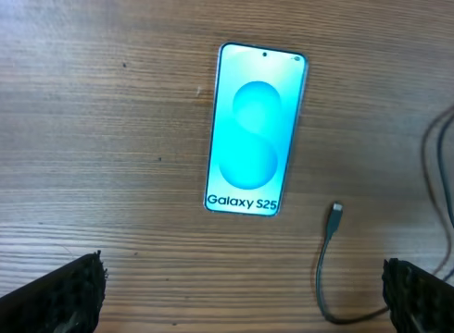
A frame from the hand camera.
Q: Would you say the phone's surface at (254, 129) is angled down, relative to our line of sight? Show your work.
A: Normal (right, down, forward): x=-0.01, y=0.35, z=-0.94
Result: yep
